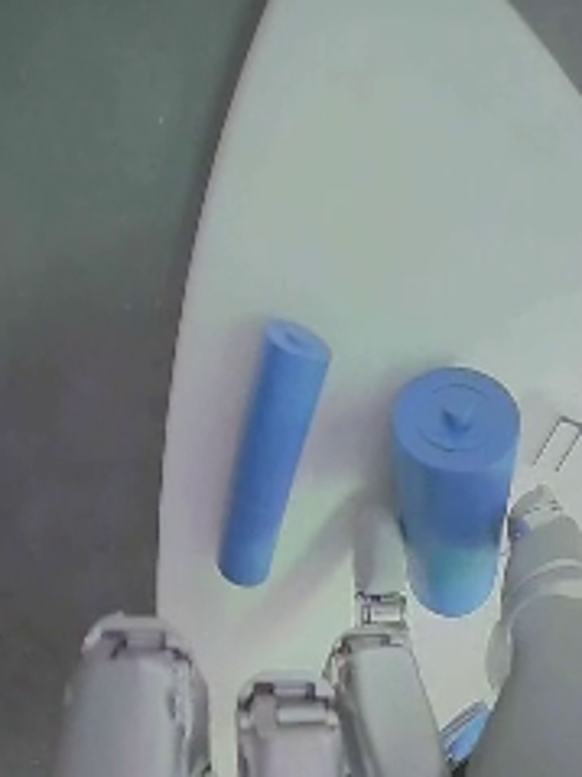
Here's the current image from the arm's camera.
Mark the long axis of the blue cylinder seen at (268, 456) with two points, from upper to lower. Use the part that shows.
(307, 329) and (237, 584)

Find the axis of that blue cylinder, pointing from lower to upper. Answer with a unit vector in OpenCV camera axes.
x=0.33, y=-0.88, z=-0.36

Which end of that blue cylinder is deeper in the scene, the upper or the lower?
lower

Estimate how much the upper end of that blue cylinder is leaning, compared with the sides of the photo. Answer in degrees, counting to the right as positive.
15

